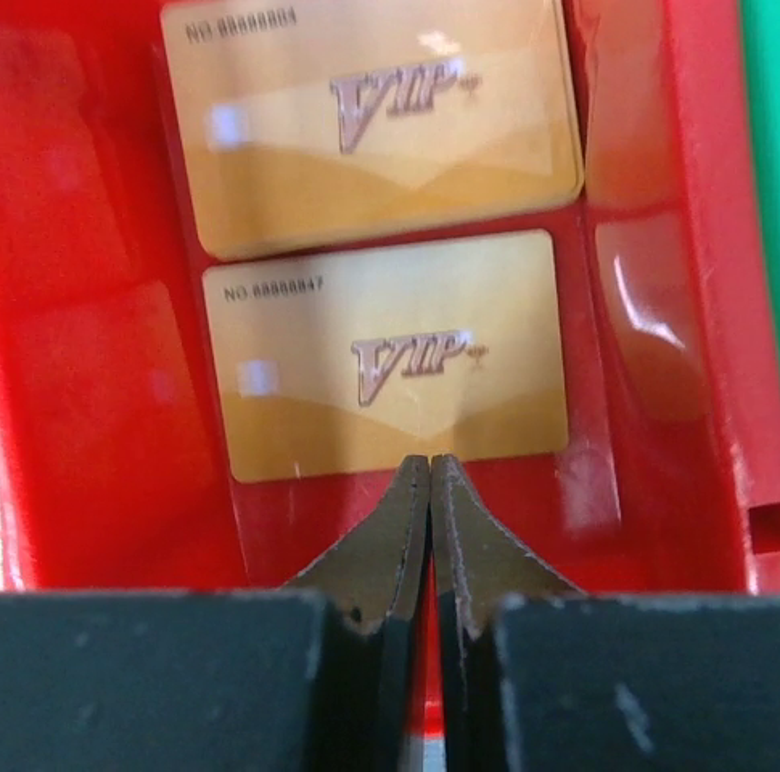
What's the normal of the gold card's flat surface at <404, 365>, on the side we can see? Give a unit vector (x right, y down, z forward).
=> [-0.11, 0.15, -0.98]
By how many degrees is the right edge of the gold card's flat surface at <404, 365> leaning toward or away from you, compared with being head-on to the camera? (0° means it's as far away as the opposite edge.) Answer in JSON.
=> {"direction": "toward", "degrees": 5}
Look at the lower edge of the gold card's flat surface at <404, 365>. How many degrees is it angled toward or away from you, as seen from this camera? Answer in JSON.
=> {"direction": "away", "degrees": 7}
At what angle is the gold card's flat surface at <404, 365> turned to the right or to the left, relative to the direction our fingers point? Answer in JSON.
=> {"direction": "left", "degrees": 3}
